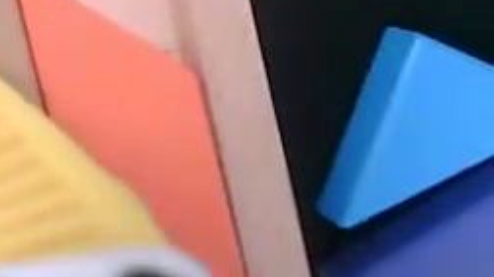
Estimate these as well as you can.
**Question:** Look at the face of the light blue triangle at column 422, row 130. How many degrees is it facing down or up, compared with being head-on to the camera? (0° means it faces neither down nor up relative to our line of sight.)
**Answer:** 17° down.

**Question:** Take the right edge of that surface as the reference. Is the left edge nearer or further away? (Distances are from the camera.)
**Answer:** Nearer.

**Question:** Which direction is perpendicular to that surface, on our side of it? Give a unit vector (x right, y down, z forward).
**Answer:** [0.46, 0.27, -0.85]

